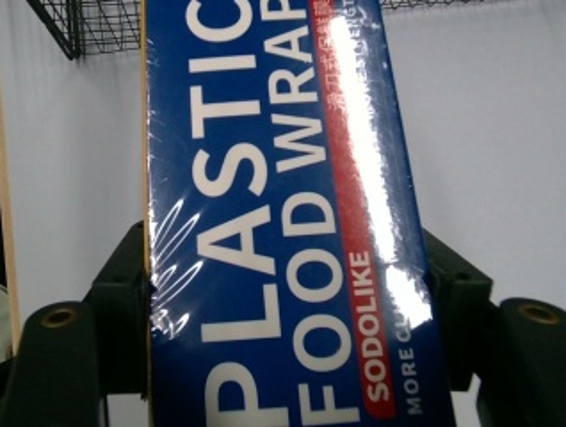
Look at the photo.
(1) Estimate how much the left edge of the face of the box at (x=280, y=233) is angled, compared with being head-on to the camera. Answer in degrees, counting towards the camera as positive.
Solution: 5
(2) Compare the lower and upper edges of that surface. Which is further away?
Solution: the upper edge
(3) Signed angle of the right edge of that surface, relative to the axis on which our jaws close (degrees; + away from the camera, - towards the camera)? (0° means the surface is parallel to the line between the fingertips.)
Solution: -1
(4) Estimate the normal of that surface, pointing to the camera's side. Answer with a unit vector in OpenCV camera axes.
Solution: (0.10, -0.26, -0.96)
